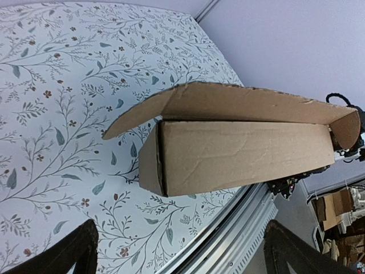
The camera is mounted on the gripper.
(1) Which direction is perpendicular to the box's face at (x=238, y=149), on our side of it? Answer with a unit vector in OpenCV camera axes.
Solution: [0.33, -0.15, -0.93]
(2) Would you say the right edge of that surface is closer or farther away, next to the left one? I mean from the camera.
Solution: Farther away
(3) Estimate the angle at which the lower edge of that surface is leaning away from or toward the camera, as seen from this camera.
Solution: Toward by 6°
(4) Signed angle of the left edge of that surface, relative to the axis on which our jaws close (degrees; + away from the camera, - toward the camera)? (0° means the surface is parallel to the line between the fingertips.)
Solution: -19
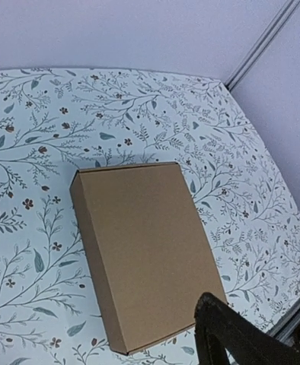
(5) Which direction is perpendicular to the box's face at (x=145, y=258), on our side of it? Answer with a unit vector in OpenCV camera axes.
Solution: [0.44, -0.46, -0.77]
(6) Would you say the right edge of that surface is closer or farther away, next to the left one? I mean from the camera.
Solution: Farther away
